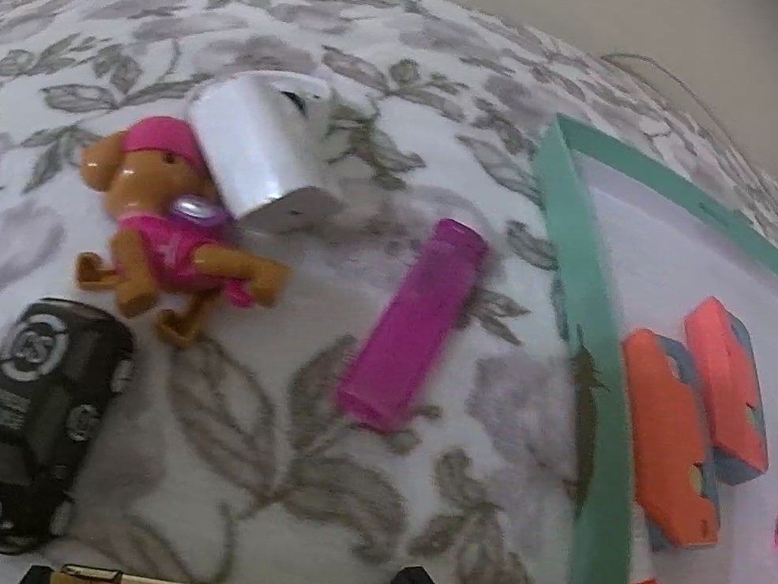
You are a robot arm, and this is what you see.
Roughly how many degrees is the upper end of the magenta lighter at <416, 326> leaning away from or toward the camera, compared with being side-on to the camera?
Away from the camera by 36°
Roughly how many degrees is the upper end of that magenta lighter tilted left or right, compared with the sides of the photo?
Right by 28°
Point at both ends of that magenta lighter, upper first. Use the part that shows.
<466, 225> and <361, 426>
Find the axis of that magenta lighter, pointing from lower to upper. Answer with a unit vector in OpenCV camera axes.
(0.42, -0.70, 0.58)
